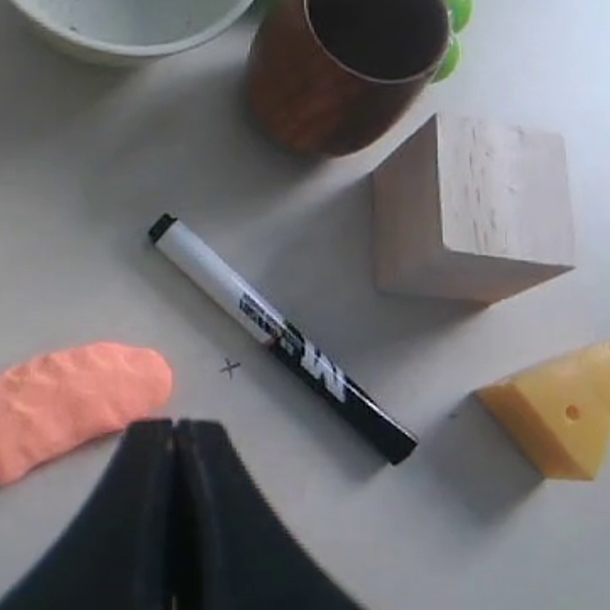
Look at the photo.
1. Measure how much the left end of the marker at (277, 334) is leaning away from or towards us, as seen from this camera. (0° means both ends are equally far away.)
Towards by 7°
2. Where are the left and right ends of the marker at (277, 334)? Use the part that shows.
(155, 222) and (408, 454)
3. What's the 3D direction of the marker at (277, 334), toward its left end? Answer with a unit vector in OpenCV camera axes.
x=-0.73, y=-0.68, z=-0.11
